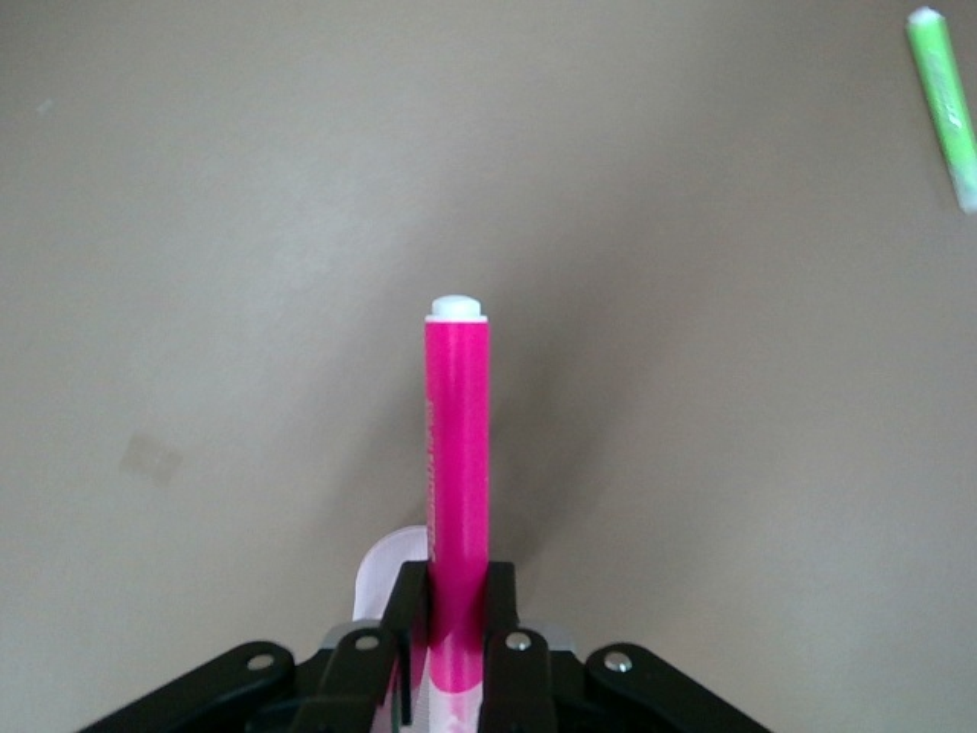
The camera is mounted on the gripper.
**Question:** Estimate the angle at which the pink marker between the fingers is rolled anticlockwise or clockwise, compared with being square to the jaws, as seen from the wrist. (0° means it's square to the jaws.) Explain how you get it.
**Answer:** Ends: lower [457, 692]; upper [459, 296]
Axis, upper to lower (right, down, forward): (-0.01, 0.98, 0.18)
Fingers: (0.01, -0.08, 1.00)
Result: 2° clockwise.

